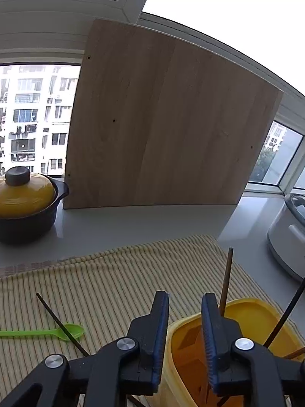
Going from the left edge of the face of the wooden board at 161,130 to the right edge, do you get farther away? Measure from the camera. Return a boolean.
true
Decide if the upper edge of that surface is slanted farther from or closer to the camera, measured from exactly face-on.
closer
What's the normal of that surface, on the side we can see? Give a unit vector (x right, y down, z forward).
(0.40, 0.51, -0.76)
